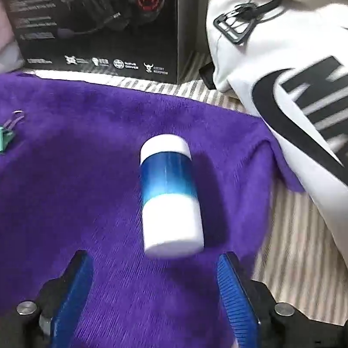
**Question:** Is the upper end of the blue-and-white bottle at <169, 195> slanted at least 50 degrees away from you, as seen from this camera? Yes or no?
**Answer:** no

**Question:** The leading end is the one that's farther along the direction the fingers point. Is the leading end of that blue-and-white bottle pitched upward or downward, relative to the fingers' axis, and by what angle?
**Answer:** upward by 46 degrees

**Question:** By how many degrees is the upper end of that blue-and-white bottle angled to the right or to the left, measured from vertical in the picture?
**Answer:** to the left by 5 degrees

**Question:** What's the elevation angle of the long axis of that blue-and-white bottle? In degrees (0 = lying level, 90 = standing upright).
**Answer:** 1 degree

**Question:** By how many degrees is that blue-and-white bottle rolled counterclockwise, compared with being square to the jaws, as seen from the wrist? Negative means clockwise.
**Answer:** 4

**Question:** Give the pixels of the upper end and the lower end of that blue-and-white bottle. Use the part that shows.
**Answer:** <164, 134> and <174, 257>

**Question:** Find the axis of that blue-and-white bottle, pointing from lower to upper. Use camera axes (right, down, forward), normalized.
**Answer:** (-0.08, -0.85, 0.53)

